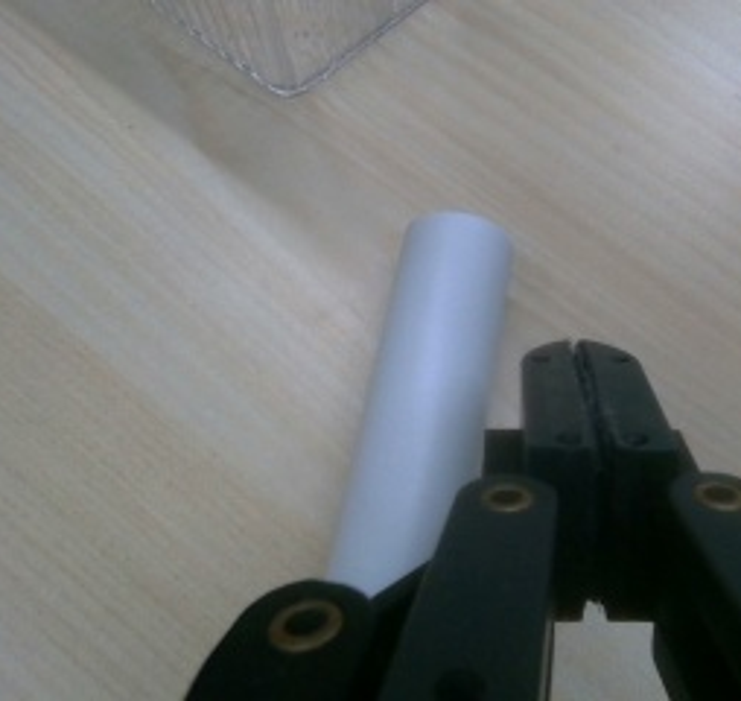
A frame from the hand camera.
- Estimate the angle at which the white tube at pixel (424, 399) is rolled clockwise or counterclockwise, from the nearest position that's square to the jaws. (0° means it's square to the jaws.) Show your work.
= Ends: upper (471, 214); lower (373, 595)
Axis, lower to upper (right, down, forward): (0.27, -0.92, 0.30)
Fingers: (0.21, -0.29, 0.93)
Result: 14 degrees clockwise
